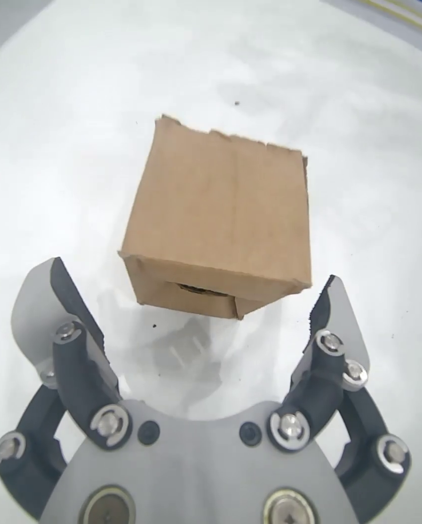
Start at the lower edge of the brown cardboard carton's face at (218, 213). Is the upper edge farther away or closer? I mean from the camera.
farther away
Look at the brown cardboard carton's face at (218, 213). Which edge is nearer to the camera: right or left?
the left edge
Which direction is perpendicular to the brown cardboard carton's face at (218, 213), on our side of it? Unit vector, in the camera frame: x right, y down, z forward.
x=0.17, y=-0.42, z=-0.89
